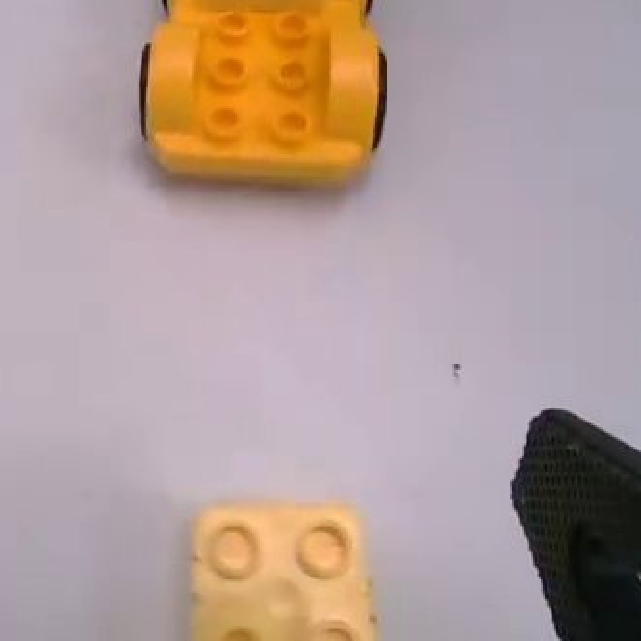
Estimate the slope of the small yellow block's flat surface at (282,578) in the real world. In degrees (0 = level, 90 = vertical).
2°
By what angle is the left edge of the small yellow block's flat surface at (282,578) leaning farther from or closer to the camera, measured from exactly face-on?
Closer by 3°
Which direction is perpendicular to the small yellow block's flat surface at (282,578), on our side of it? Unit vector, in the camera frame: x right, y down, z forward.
(0.10, -0.33, -0.94)
